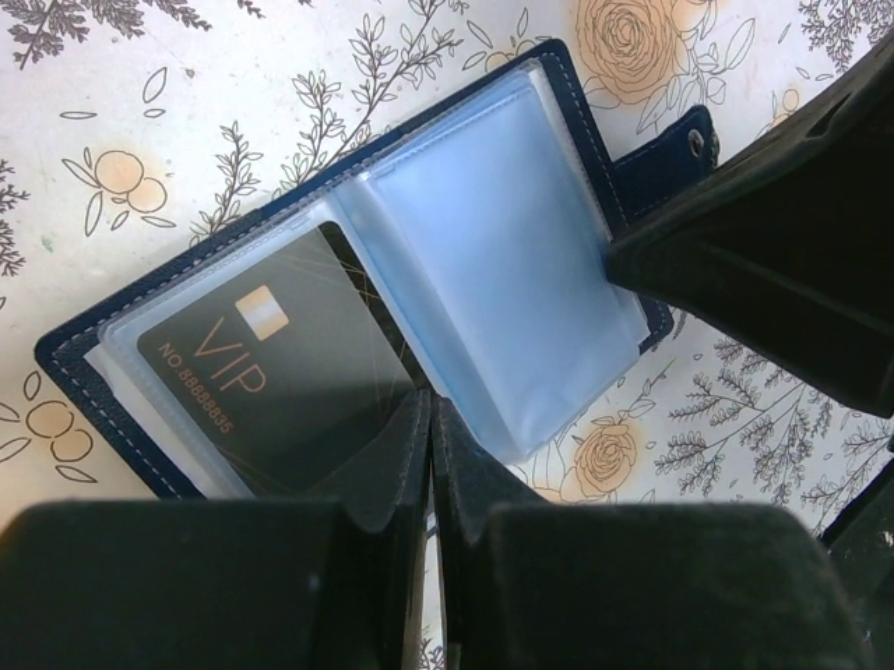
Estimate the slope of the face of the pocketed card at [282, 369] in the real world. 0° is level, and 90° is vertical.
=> 2 degrees
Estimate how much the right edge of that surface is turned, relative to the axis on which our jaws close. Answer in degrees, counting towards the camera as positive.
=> -23
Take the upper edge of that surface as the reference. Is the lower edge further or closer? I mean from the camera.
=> Further
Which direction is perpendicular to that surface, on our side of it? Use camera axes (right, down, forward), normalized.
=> (0.41, 0.12, -0.90)
